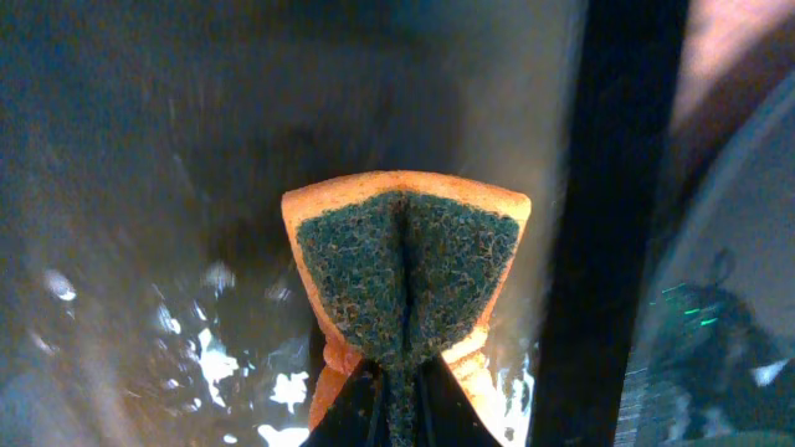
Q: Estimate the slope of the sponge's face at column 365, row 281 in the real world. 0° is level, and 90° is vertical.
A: 23°
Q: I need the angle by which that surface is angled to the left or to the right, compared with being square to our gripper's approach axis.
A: 5° right
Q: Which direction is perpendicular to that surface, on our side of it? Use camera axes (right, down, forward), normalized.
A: (0.06, -0.21, -0.98)
